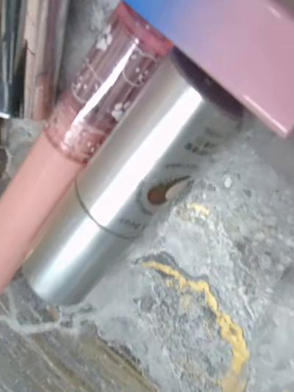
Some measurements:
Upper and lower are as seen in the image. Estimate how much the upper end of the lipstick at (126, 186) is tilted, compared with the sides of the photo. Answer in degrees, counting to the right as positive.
39

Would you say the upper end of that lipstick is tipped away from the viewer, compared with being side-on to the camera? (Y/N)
N

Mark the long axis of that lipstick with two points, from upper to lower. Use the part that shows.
(213, 78) and (38, 296)

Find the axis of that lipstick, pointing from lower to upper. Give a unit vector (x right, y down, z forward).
(0.59, -0.65, -0.48)

